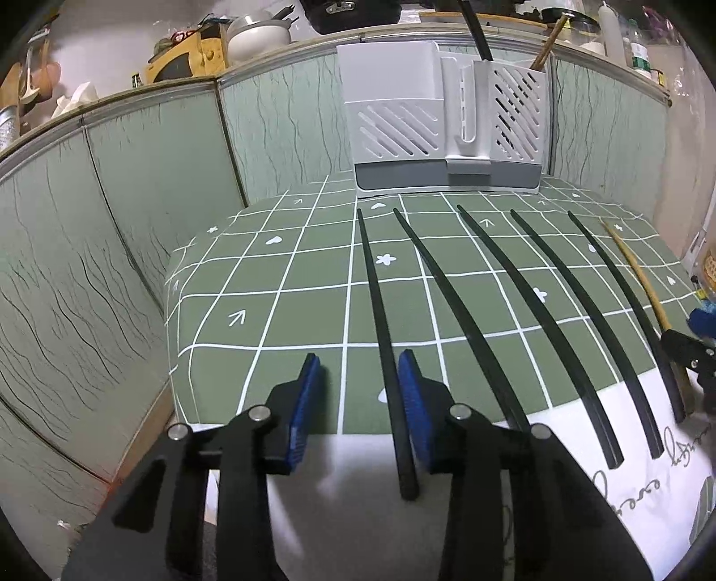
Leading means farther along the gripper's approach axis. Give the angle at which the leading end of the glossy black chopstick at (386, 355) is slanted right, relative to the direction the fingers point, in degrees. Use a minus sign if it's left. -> -4
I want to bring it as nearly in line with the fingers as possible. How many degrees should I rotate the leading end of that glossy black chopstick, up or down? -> turn it down by 25°
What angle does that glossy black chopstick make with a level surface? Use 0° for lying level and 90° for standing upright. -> 0°
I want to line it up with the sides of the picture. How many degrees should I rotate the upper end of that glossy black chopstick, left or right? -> turn it right by 10°
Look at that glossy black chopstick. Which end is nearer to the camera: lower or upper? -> lower
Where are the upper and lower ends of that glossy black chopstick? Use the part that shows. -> (358, 208) and (410, 500)
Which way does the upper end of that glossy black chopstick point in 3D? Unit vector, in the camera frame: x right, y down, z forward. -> [-0.07, -0.63, 0.77]
